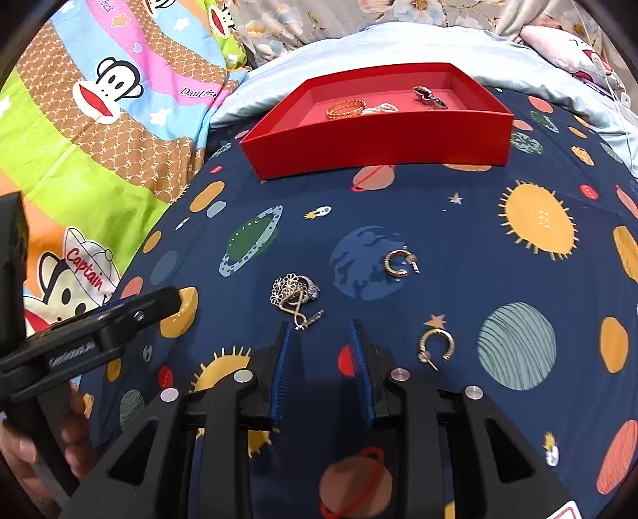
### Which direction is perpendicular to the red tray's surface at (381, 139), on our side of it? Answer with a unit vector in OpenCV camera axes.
[-0.21, 0.84, -0.50]

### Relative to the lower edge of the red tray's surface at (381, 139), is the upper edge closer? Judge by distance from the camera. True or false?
true

